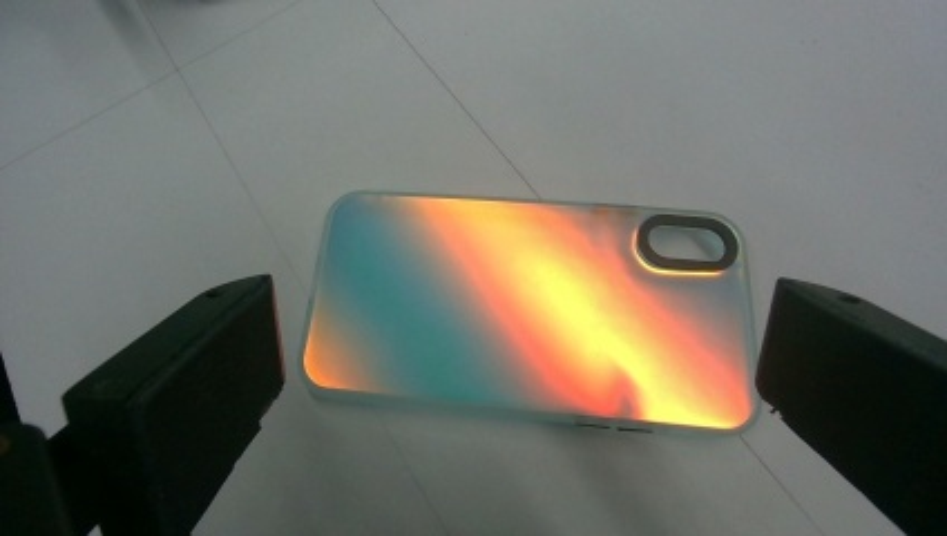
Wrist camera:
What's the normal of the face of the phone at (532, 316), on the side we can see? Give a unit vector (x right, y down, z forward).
[-0.08, -0.30, -0.95]
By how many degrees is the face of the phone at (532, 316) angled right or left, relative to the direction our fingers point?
6° left
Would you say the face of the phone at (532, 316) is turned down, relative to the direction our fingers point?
Nope
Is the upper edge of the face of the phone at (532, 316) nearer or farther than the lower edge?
Farther
